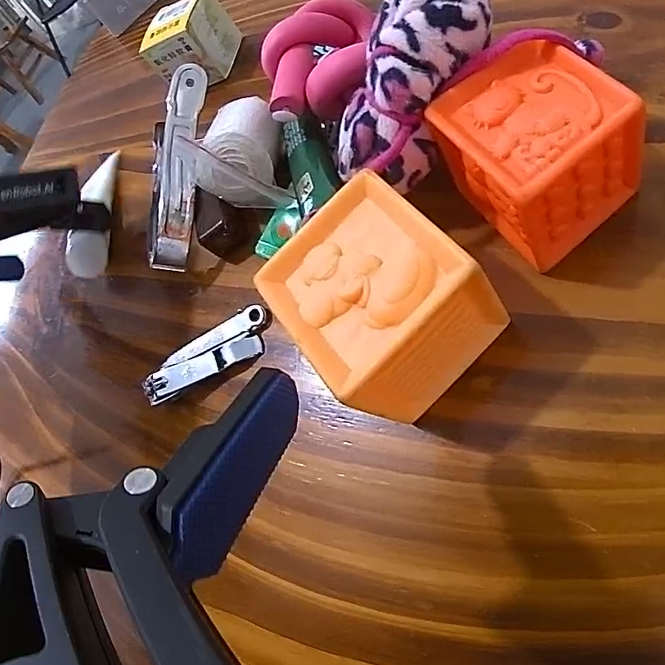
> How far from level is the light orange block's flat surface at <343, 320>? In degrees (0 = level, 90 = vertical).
2 degrees
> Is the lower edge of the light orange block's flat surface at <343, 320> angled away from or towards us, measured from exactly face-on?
towards us
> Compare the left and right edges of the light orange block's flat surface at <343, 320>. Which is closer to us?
the right edge
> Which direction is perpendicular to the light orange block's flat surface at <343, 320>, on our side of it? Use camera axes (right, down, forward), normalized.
[-0.51, -0.26, -0.82]
